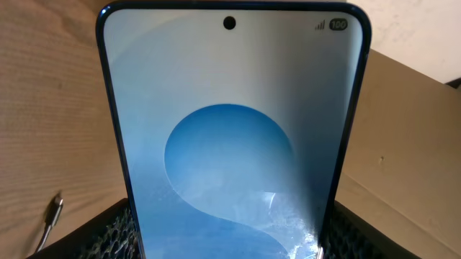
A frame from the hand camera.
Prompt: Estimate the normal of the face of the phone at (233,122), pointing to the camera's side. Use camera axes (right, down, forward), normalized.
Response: x=-0.05, y=0.36, z=-0.93

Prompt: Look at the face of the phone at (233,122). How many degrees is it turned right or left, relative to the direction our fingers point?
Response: Left by 2 degrees.

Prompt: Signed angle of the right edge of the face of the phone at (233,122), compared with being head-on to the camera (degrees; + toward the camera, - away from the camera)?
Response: 2

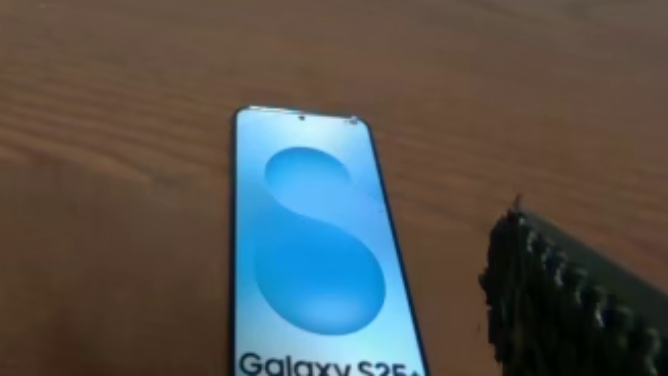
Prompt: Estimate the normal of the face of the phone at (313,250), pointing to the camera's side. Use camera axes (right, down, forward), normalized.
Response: x=0.22, y=-0.68, z=-0.69

